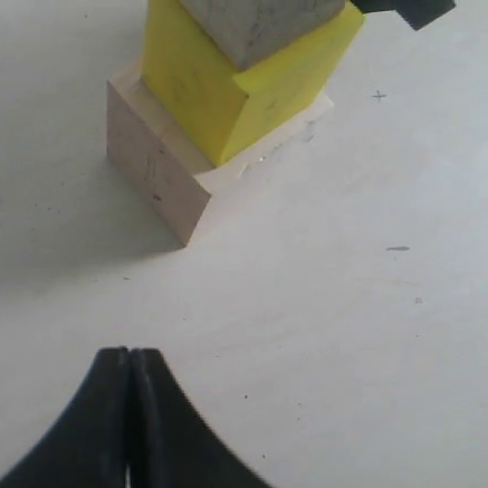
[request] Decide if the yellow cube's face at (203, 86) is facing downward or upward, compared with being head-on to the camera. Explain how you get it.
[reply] Normal (right, down, forward): x=-0.74, y=0.56, z=-0.38
Result: Downward.
